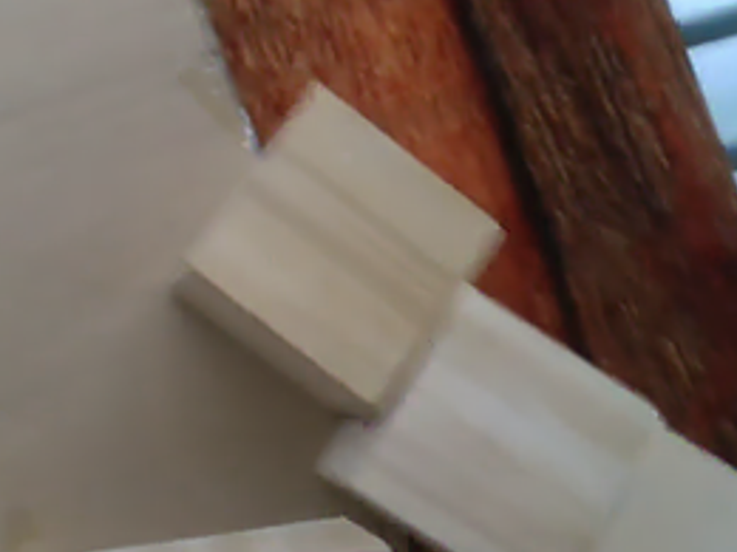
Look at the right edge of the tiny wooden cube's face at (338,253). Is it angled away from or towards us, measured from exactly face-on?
Away
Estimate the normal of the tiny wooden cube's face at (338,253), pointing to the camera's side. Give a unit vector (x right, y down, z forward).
(0.22, -0.09, -0.97)
